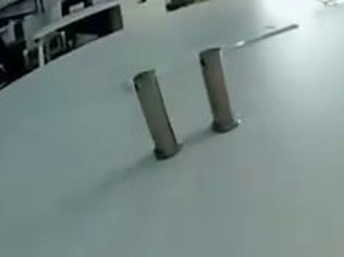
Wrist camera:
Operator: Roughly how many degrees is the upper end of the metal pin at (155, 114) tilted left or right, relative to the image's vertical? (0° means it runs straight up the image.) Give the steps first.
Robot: Ends: upper (142, 72); lower (170, 156)
Result: 18° left
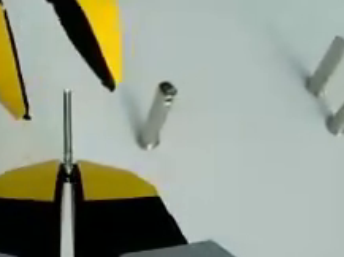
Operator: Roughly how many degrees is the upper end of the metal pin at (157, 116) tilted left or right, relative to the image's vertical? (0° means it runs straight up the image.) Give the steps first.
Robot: Ends: upper (169, 82); lower (144, 149)
Result: 21° right
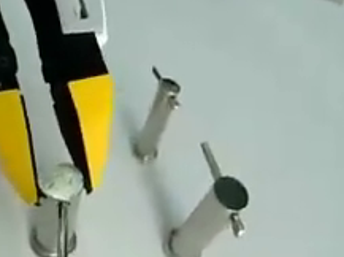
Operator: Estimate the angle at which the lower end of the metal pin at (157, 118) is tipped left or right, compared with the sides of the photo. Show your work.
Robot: Ends: lower (140, 160); upper (174, 76)
Result: 22° left
